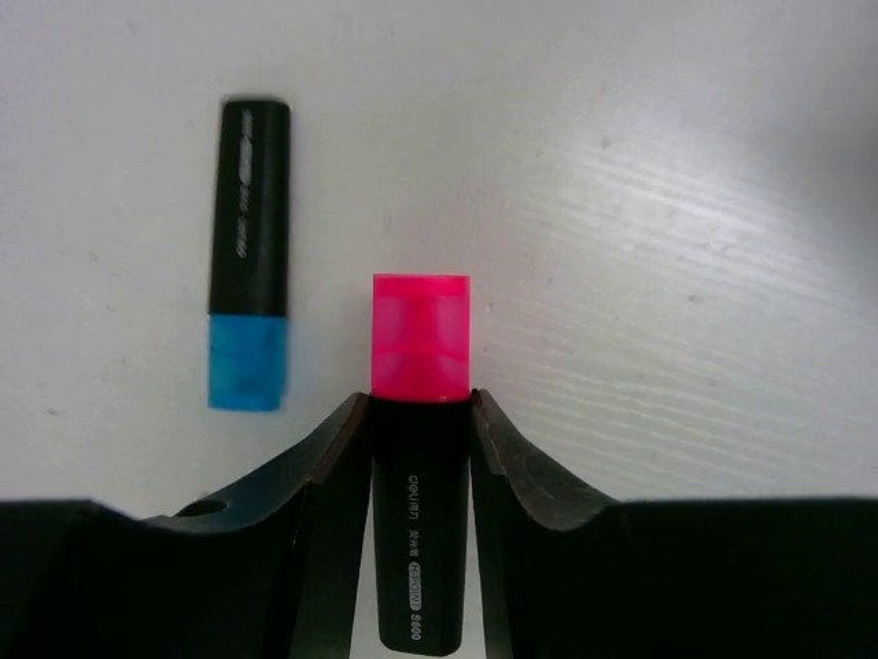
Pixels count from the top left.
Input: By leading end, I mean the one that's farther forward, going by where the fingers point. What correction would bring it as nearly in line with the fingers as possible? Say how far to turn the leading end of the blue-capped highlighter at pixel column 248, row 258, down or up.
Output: turn it 40 degrees down
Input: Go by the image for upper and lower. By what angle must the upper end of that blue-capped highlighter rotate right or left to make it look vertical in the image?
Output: turn it 2 degrees left
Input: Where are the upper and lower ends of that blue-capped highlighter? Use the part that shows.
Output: column 254, row 97 and column 243, row 410
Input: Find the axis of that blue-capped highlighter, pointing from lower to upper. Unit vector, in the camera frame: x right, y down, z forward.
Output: x=0.03, y=-1.00, z=0.01
